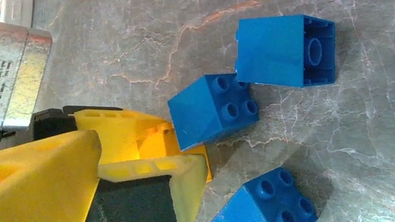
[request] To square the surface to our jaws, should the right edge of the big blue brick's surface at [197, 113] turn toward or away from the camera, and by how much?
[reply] turn it away from the camera by 39 deg
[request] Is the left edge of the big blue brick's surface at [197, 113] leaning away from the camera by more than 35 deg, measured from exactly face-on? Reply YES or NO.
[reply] YES
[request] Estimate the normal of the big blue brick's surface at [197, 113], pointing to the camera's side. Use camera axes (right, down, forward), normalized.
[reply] [-0.76, 0.11, -0.64]
